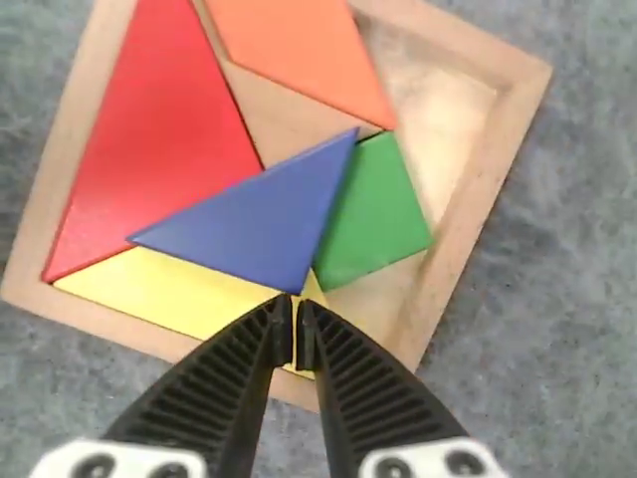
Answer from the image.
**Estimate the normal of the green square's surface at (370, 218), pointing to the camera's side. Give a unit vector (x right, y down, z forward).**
x=0.06, y=0.14, z=-0.99

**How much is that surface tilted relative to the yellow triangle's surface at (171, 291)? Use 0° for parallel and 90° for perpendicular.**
1 degree

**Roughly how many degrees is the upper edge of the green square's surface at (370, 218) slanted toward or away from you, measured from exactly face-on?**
Toward by 6 degrees

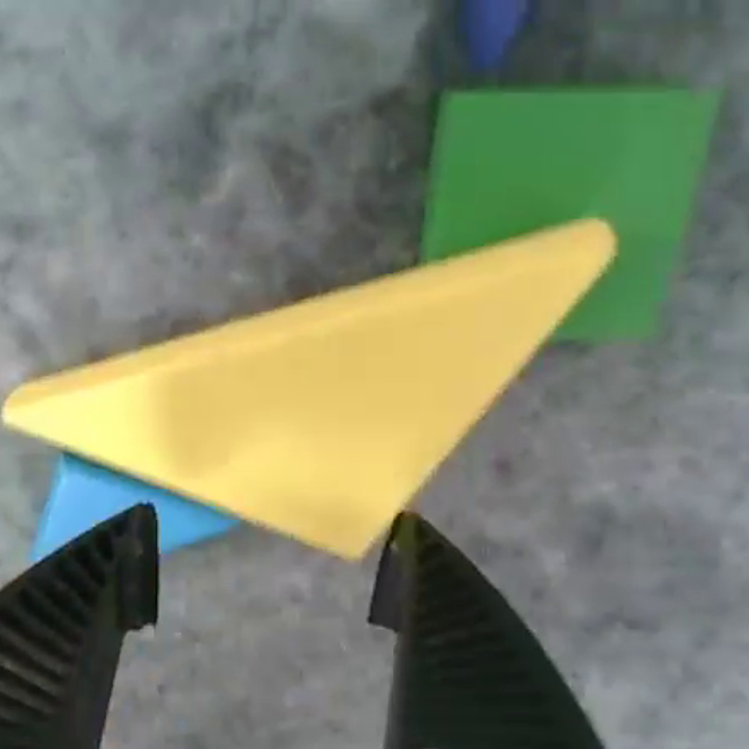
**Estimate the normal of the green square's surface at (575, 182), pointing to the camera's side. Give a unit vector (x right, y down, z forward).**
x=0.12, y=0.45, z=-0.89

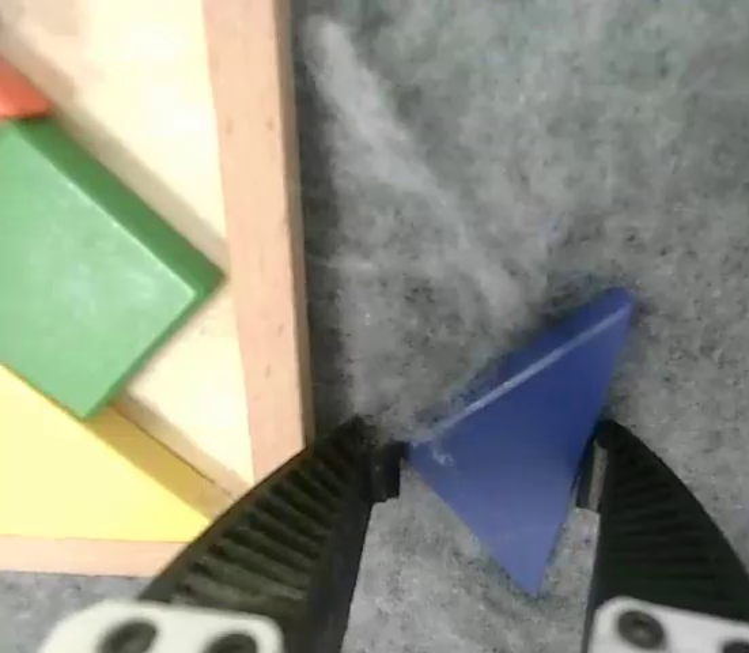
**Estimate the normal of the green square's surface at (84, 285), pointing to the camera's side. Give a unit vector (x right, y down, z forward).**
x=-0.08, y=0.41, z=-0.91

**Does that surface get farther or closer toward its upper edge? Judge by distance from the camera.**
Closer

